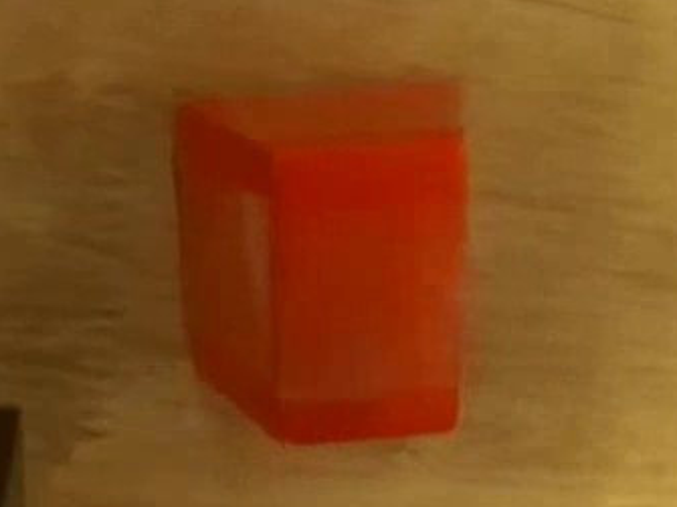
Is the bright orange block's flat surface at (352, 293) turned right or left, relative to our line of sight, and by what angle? 18 deg right
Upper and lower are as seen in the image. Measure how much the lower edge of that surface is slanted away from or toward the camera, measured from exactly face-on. 20 deg away from the camera
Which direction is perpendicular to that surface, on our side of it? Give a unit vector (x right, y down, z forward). x=0.29, y=0.31, z=-0.91
